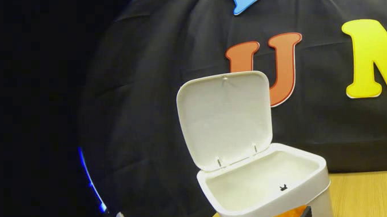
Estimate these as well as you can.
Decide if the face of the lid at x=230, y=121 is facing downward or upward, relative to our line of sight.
Downward.
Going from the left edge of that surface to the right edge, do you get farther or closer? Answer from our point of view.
Farther.
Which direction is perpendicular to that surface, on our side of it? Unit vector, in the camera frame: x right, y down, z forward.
(0.19, 0.13, -0.97)
